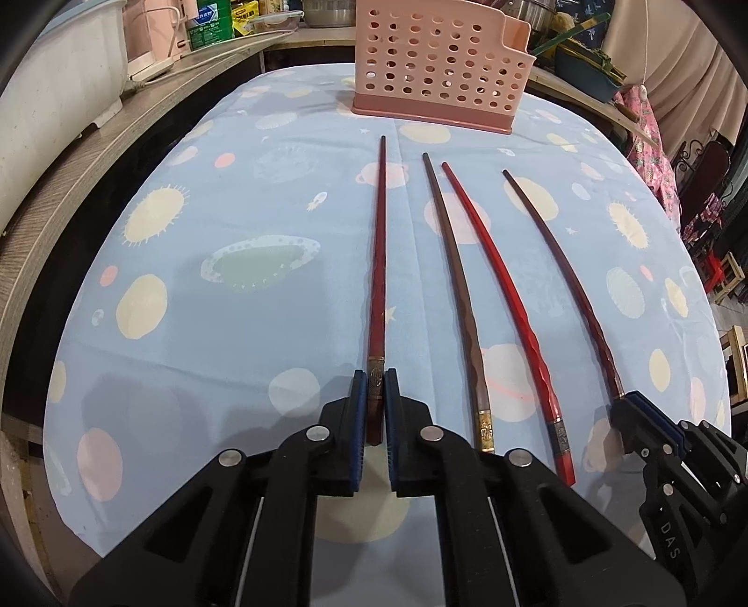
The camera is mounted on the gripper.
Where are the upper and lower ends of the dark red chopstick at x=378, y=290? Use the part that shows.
x=382, y=135 and x=372, y=444
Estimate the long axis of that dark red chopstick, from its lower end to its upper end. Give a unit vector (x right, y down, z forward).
x=0.03, y=-0.88, z=0.48
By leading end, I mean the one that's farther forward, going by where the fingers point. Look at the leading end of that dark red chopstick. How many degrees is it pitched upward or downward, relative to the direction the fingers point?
46 degrees upward
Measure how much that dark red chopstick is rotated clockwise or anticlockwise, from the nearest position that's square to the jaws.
3 degrees clockwise
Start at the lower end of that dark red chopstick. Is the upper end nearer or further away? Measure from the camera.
further away
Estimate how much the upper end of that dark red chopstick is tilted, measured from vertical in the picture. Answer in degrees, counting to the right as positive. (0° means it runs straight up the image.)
2
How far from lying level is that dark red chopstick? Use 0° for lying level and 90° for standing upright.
0 degrees
